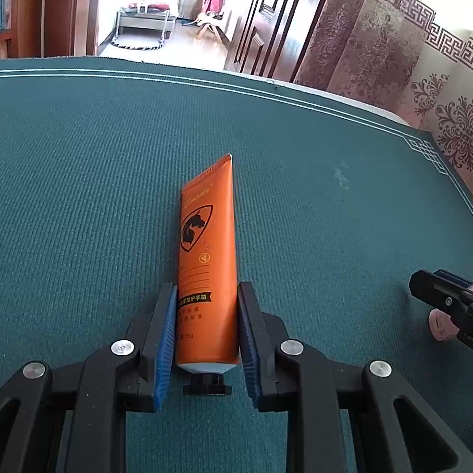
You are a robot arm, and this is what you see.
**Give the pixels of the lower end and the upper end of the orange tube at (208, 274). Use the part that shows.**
(208, 393) and (208, 154)

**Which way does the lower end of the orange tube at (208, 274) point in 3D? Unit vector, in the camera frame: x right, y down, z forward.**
(0.05, 0.85, -0.52)

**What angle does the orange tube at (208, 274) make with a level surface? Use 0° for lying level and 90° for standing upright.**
4 degrees

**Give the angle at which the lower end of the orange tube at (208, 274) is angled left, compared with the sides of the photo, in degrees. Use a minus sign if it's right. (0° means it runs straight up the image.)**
0

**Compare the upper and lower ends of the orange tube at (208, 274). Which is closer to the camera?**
the lower end

